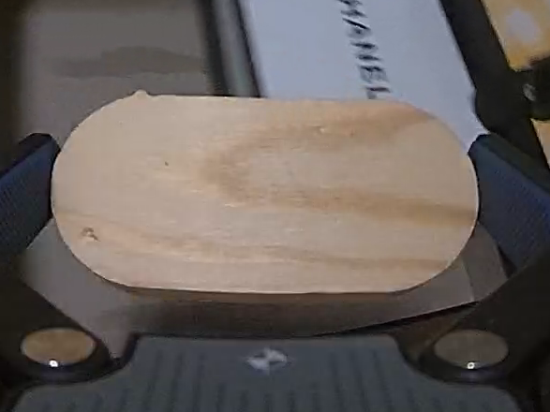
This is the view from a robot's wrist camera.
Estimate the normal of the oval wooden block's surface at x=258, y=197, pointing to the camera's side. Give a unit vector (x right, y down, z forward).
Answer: (0.03, -0.30, -0.95)
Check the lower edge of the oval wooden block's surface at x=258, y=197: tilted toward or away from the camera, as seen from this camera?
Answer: Toward the camera
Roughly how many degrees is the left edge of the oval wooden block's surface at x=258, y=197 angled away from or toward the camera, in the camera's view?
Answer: 1° toward the camera
